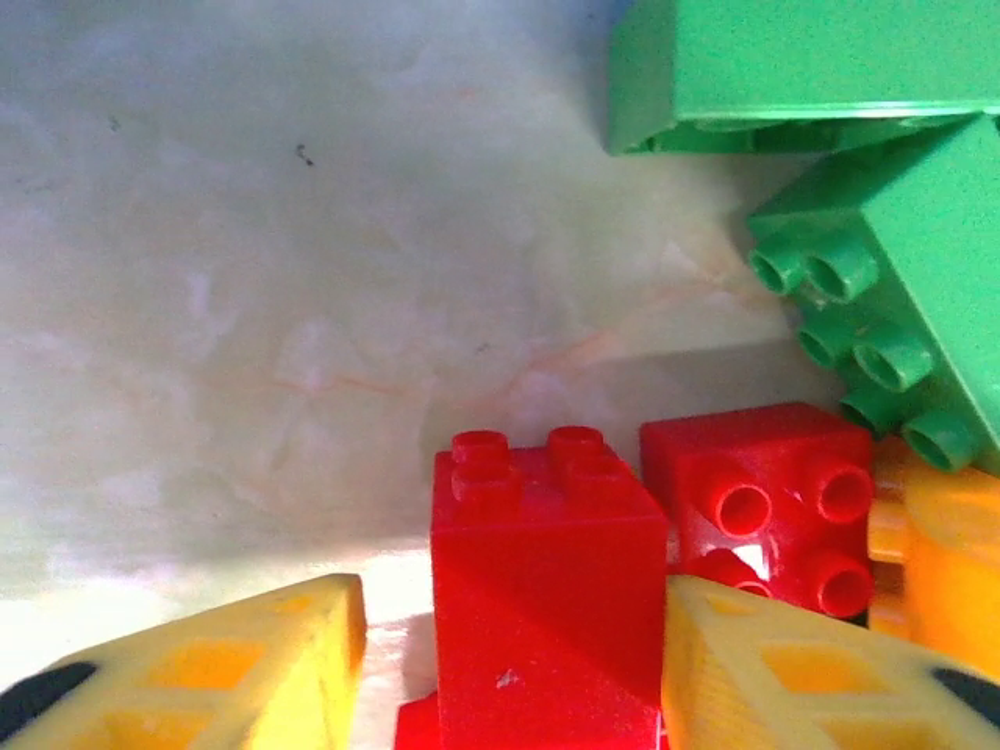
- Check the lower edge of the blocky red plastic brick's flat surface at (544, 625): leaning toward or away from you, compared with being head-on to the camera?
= Away
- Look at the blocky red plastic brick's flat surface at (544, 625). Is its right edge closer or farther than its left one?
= Farther
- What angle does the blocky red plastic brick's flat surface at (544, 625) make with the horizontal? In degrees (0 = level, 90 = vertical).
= 1 deg
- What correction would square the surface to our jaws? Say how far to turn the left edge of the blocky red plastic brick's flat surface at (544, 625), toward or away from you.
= Turn it 5 deg away from me
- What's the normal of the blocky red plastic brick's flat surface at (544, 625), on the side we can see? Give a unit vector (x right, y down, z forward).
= x=0.08, y=0.22, z=-0.97
